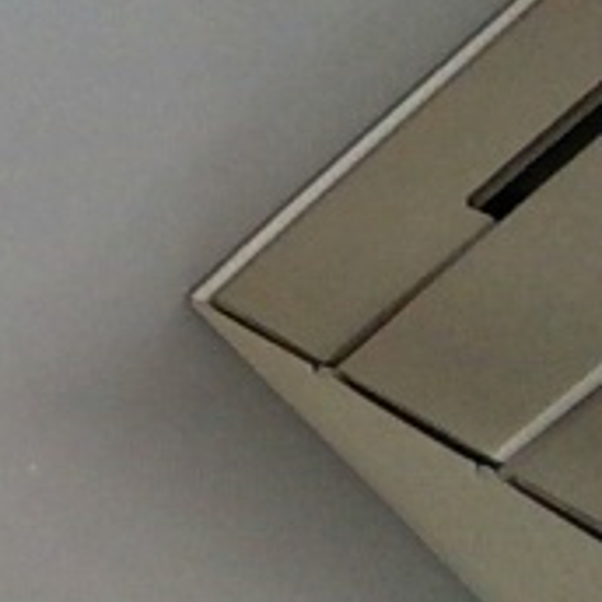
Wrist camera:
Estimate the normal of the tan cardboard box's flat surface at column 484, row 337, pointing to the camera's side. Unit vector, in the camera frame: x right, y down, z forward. (-0.52, -0.64, -0.56)
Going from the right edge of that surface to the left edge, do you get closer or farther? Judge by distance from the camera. farther
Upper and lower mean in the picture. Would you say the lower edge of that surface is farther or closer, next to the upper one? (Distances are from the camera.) closer
